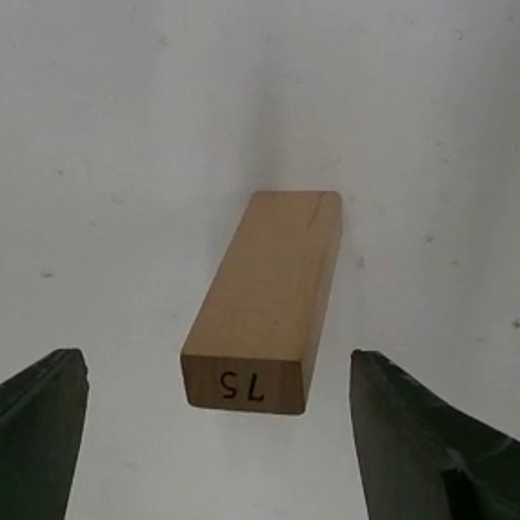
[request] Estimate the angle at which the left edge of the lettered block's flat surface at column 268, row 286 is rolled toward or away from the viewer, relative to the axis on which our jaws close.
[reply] Away by 5°
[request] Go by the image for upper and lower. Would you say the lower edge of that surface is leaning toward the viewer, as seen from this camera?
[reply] Yes
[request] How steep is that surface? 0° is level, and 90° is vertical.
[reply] 89°
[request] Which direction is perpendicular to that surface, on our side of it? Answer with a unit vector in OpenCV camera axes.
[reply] x=-0.07, y=-0.85, z=-0.52
